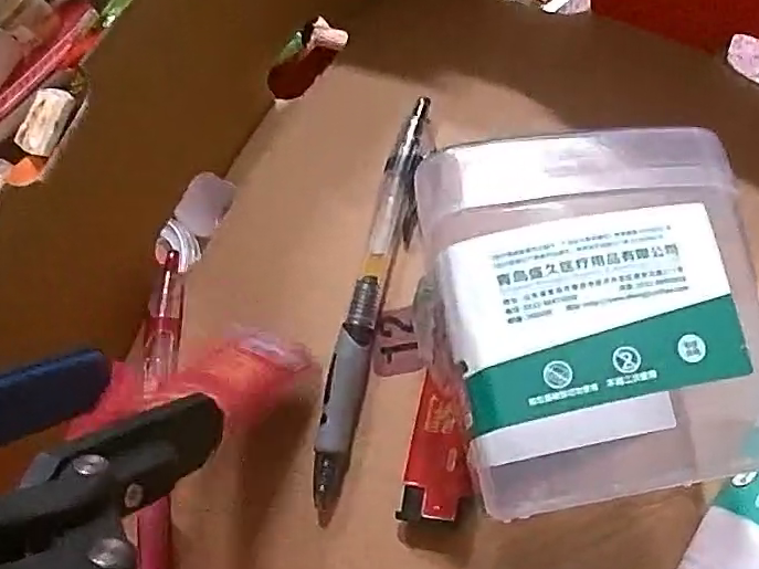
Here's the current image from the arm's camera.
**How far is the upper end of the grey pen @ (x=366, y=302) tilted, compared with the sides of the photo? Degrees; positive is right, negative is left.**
14

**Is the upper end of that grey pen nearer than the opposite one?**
No

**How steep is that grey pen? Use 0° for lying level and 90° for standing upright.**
3 degrees

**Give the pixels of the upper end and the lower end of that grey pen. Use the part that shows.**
(x=428, y=98) and (x=321, y=512)

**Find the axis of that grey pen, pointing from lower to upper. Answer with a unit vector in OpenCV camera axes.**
[0.21, -0.92, 0.33]

